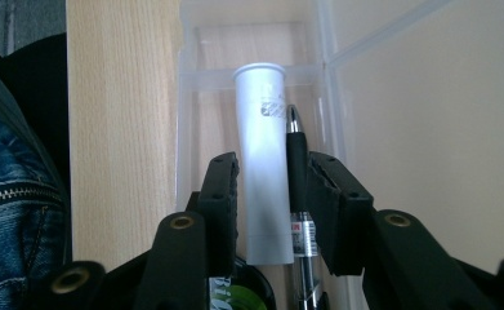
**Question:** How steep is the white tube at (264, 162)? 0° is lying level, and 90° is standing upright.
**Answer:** 4°

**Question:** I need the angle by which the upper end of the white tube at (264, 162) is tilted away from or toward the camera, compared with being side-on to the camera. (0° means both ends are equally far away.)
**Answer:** 8° away from the camera

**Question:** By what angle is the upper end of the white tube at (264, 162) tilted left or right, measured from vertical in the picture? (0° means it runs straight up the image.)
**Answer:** 3° left

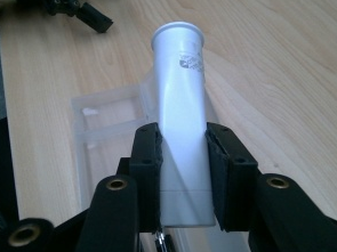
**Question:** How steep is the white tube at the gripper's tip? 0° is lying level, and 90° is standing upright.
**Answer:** 6°

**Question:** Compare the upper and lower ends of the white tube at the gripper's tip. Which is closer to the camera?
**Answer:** the lower end

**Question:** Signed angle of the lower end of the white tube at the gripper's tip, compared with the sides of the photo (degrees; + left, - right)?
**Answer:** -3

